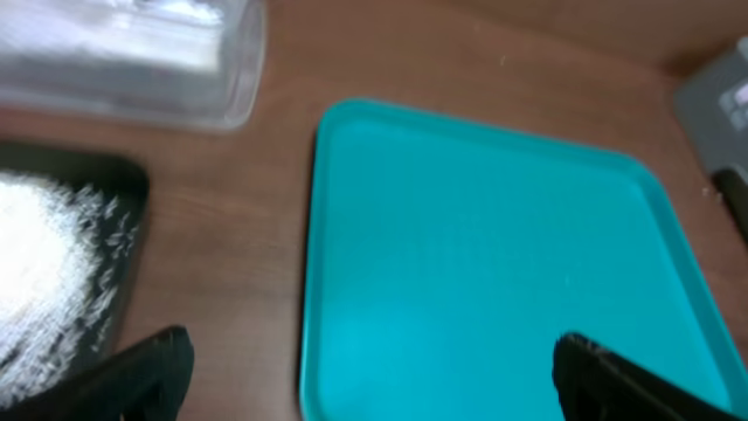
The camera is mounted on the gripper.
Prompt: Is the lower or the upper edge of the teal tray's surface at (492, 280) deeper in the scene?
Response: The upper edge

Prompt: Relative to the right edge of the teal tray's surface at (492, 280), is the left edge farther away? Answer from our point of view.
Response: No

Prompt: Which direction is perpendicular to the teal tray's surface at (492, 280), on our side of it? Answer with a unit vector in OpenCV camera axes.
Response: (0.29, -0.46, -0.84)

